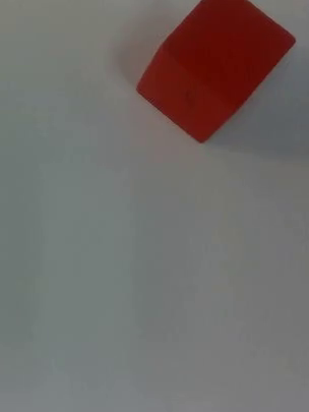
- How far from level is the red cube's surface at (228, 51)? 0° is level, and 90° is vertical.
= 3°.
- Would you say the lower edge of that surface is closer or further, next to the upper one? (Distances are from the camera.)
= Closer.
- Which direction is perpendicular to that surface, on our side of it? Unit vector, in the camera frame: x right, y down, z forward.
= x=0.23, y=-0.22, z=-0.95
